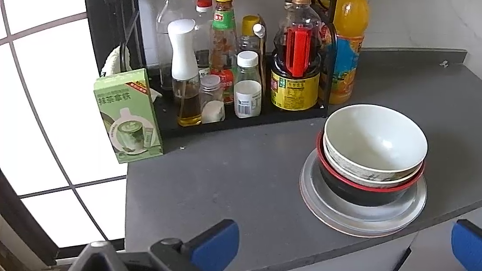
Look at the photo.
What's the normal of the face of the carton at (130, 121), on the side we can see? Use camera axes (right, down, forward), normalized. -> (0.22, 0.63, -0.74)
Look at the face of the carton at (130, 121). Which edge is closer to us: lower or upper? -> Upper
